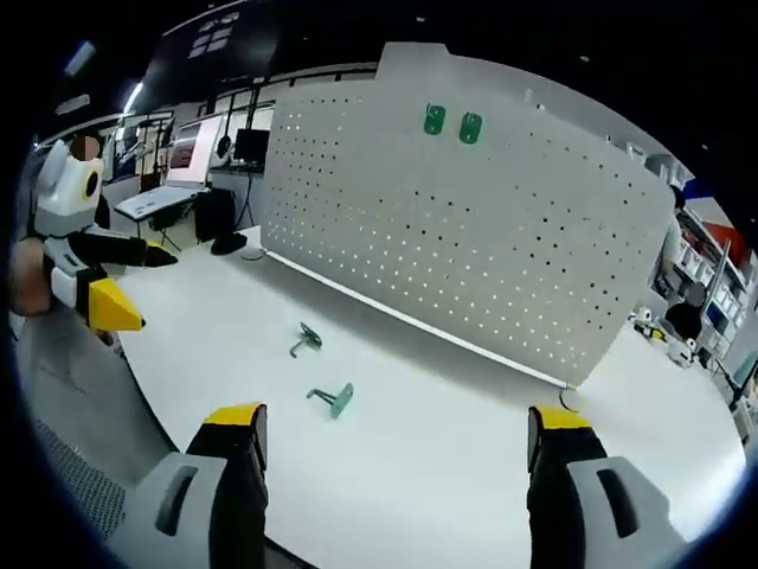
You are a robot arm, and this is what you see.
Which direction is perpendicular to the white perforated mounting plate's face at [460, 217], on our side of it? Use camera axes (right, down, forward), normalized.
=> [-0.47, 0.35, -0.81]
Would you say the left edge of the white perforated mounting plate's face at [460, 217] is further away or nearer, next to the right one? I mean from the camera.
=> Further away
